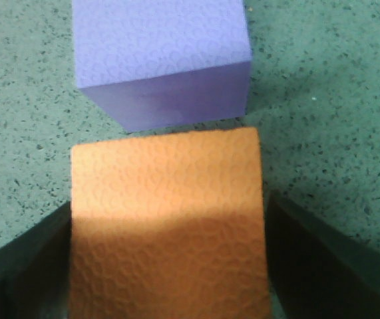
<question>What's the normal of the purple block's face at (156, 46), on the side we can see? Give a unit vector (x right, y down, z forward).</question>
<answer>(-0.12, -0.17, -0.98)</answer>
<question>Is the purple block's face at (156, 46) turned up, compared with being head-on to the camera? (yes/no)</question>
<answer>yes</answer>
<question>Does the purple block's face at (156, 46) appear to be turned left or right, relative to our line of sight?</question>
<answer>left</answer>
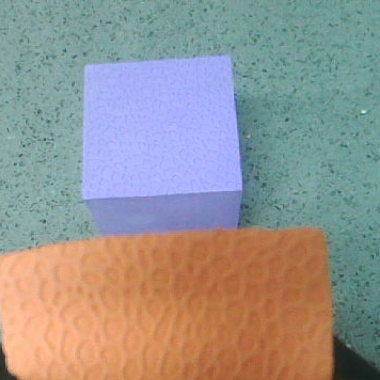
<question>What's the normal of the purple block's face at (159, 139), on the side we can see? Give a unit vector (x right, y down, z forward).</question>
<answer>(-0.03, -0.43, -0.90)</answer>
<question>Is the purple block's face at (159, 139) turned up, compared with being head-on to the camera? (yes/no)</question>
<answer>yes</answer>
